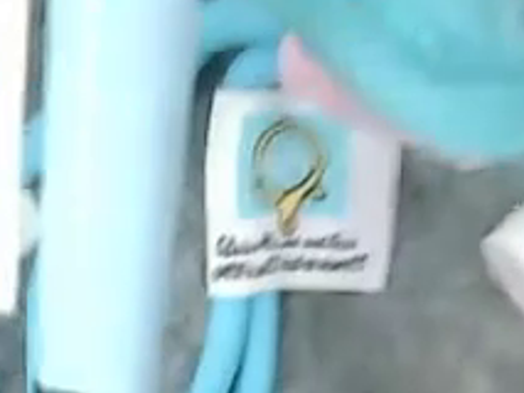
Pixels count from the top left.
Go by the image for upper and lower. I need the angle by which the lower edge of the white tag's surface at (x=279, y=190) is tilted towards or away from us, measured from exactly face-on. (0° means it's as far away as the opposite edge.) 4 degrees towards
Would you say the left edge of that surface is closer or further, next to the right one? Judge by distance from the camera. closer
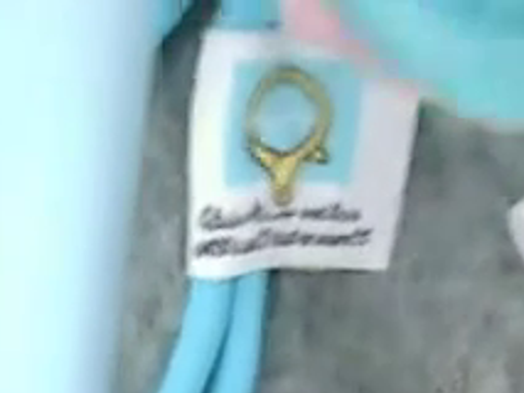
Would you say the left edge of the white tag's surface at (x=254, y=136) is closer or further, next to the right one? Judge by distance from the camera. closer
